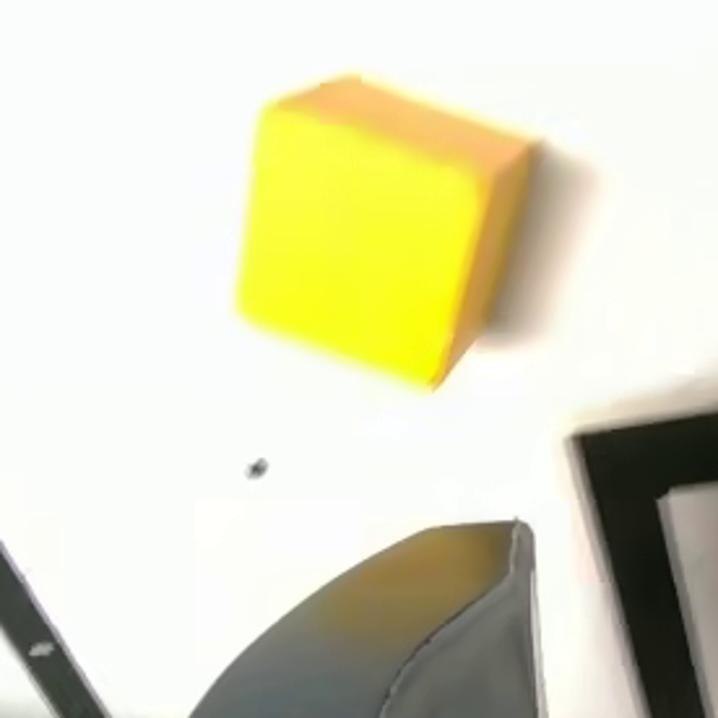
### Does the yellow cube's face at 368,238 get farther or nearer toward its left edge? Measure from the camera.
farther

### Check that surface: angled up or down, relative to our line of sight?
down

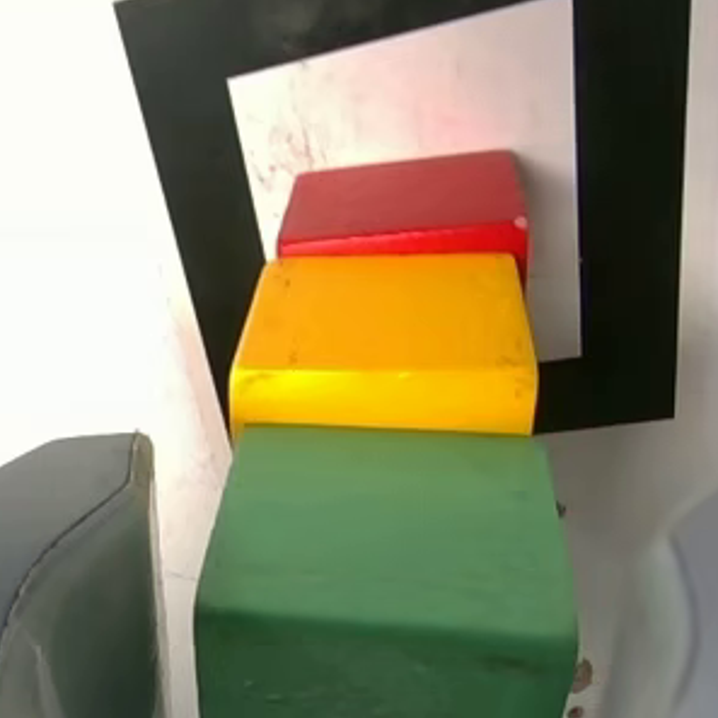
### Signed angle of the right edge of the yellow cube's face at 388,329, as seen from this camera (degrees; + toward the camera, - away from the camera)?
-1

